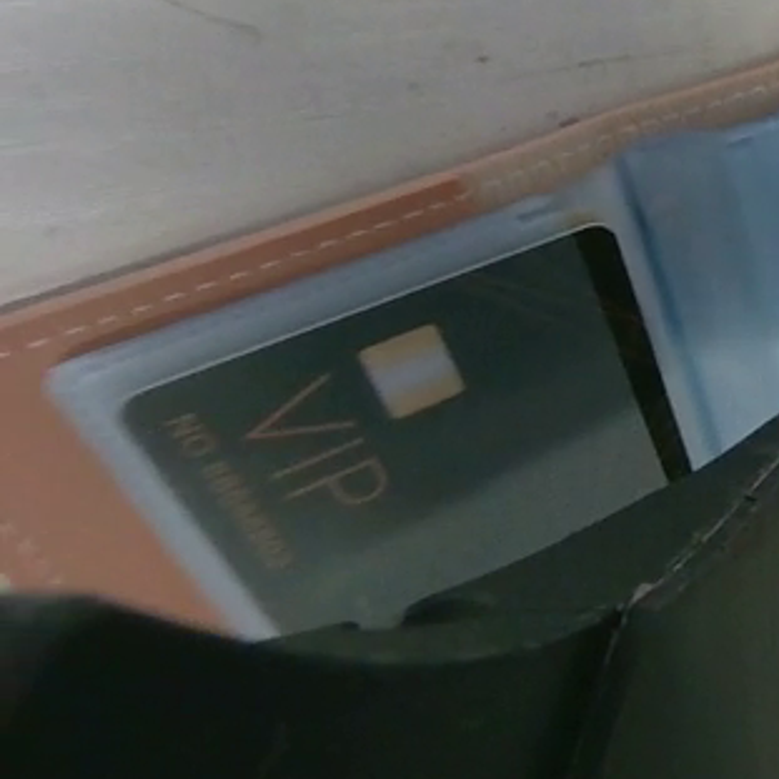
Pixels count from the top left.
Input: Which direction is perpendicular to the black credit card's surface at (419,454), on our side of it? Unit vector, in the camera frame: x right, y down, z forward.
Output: (0.17, 0.49, -0.86)
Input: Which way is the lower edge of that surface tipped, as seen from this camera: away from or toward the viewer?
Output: Away.
